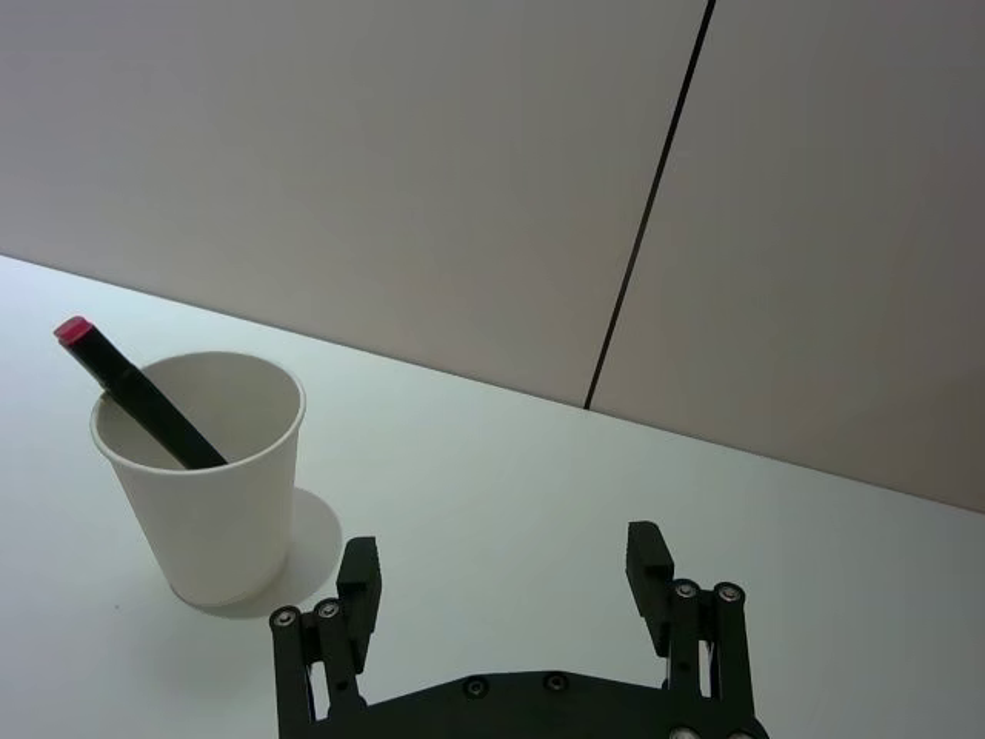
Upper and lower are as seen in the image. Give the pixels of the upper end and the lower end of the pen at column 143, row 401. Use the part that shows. column 65, row 321 and column 214, row 473
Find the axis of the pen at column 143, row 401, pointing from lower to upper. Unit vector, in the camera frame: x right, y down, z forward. (-0.35, -0.73, -0.59)
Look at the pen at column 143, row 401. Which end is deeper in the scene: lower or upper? lower
